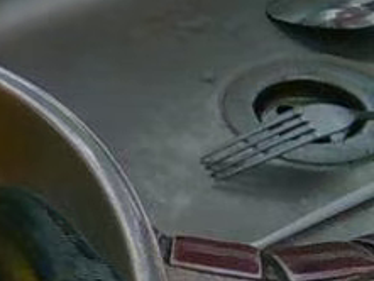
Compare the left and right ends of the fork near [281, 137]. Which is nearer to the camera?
left
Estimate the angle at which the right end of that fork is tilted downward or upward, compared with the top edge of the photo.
23° up
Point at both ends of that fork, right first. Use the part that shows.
[366, 101] and [205, 170]
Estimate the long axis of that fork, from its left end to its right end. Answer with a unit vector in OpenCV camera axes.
(0.80, -0.37, 0.46)
